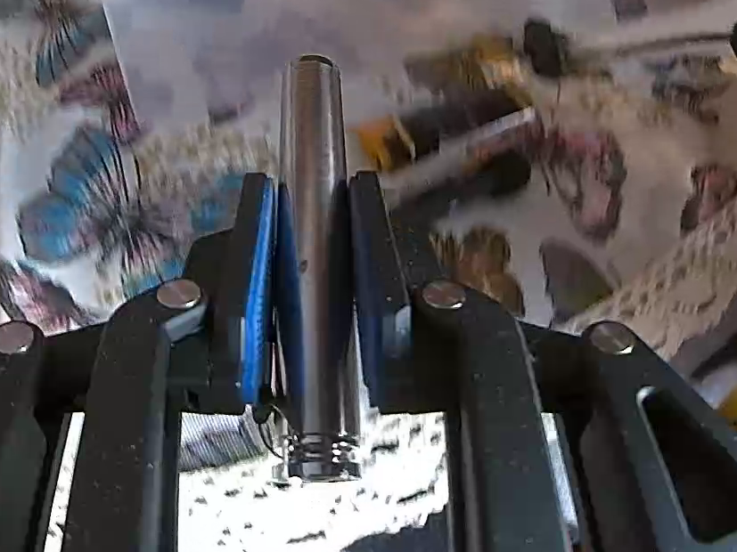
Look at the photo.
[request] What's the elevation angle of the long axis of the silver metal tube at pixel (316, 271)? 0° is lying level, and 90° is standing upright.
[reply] 3 degrees
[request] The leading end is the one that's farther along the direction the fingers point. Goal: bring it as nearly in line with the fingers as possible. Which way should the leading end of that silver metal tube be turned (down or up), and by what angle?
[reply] Turn it 26 degrees down
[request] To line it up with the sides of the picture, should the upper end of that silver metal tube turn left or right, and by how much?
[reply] Turn it 1 degree right
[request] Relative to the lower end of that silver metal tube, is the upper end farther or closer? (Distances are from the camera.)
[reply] Farther
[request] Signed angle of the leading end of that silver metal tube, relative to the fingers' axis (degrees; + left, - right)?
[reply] 0
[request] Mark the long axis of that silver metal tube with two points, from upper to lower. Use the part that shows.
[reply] (313, 54) and (320, 484)
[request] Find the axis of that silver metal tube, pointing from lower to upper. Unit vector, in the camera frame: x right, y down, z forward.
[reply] (-0.07, -0.91, 0.42)
